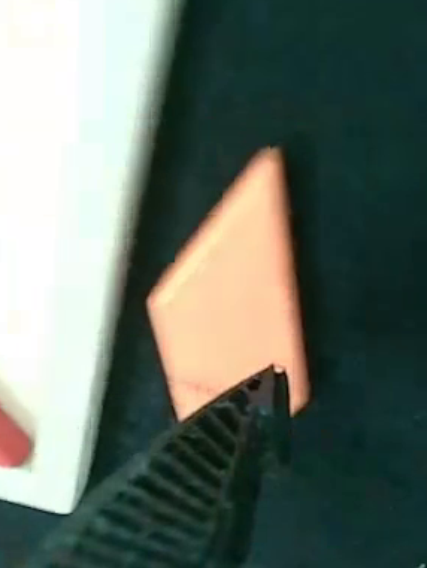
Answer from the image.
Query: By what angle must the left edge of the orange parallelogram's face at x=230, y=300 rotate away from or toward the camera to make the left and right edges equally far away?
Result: Turn it toward the camera by 12 degrees
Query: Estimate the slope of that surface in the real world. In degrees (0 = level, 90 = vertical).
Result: 1 degree
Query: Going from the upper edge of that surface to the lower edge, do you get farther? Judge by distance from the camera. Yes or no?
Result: Yes
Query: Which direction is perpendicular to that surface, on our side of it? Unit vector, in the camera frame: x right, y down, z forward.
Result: [-0.20, 0.45, -0.87]
